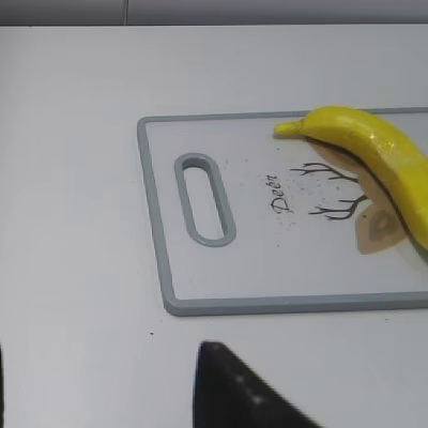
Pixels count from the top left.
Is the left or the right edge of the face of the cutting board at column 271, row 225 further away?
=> The right edge.
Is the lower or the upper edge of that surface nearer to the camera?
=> The lower edge.
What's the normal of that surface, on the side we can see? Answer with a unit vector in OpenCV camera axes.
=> [0.16, -0.67, -0.73]
